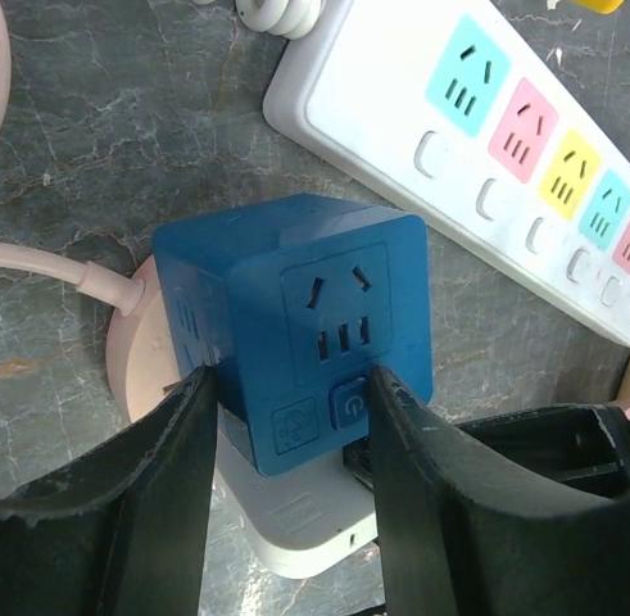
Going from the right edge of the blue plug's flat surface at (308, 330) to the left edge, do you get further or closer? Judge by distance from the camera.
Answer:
Closer
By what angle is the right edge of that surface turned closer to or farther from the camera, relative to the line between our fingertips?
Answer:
29 deg farther
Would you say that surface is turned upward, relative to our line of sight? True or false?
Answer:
False
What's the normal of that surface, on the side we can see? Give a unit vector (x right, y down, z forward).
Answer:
x=0.52, y=0.23, z=-0.82
